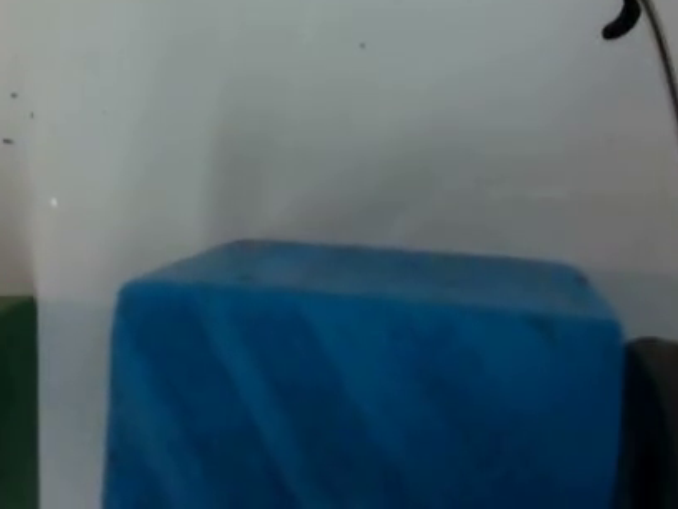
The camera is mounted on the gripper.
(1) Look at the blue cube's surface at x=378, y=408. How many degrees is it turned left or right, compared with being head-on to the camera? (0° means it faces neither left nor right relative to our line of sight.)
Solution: 4 degrees left
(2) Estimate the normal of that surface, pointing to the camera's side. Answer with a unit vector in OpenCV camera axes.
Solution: x=-0.11, y=0.05, z=-0.99
